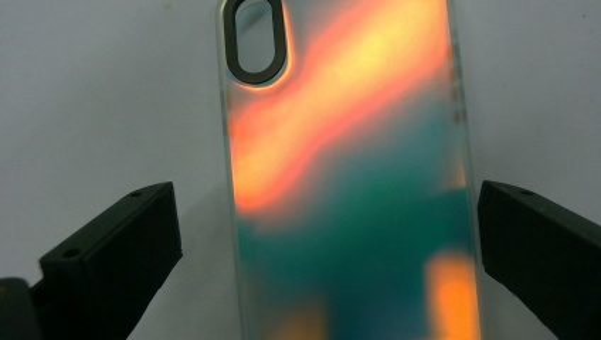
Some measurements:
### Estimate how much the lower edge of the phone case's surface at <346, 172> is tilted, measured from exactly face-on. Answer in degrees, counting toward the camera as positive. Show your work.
Normal (right, down, forward): (-0.11, -0.03, -0.99)
Result: 1

